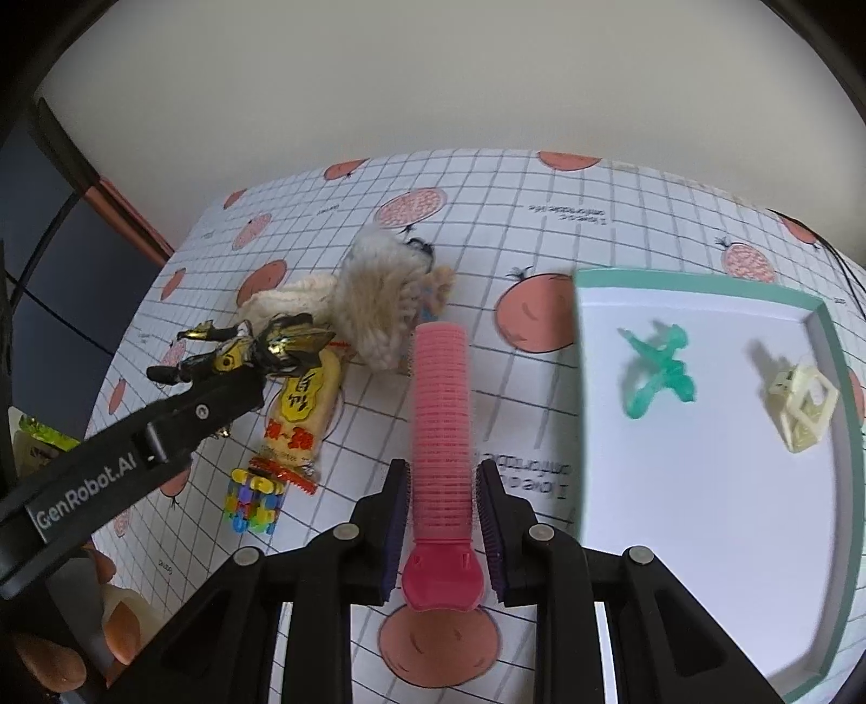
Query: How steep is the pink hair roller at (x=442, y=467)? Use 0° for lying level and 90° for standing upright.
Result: 3°
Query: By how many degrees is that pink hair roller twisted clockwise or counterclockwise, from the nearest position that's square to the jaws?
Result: 0°
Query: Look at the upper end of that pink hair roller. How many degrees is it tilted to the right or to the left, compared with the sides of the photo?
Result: 0°
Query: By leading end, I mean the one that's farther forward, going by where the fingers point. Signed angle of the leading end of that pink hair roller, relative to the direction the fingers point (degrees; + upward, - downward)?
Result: 54
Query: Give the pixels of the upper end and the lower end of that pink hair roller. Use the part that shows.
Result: (x=441, y=321) and (x=443, y=611)
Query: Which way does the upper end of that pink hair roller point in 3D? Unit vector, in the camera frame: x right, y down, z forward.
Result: (0.00, -0.90, 0.44)
